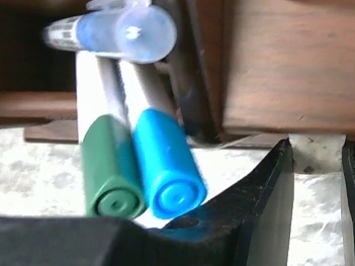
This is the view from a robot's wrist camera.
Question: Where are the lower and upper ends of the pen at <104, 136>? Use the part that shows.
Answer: <117, 221> and <92, 51>

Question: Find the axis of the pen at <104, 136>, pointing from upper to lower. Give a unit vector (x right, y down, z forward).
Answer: (0.21, 0.60, -0.77)

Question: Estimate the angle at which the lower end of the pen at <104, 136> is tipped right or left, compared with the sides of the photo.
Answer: Right by 8°.

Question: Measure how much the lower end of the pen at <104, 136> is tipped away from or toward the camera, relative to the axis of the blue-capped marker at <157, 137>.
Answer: Toward the camera by 1°.

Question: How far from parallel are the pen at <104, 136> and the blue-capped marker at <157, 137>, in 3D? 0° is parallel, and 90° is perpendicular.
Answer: 2°.

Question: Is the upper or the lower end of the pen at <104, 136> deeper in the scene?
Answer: The upper end.

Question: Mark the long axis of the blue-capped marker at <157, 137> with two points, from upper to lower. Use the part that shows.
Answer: <132, 58> and <182, 214>

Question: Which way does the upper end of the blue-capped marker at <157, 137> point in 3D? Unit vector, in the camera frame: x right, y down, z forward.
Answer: (-0.23, -0.62, 0.75)

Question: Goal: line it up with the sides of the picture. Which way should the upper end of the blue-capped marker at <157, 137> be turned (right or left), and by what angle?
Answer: Turn it right by 18°.

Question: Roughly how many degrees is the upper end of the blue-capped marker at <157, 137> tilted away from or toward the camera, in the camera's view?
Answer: Away from the camera by 51°.

